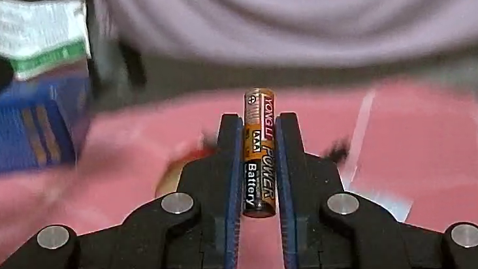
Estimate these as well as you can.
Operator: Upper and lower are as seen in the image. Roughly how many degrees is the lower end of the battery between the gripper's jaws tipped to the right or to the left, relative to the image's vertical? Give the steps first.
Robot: Ends: lower (258, 218); upper (260, 89)
Result: 1° to the left
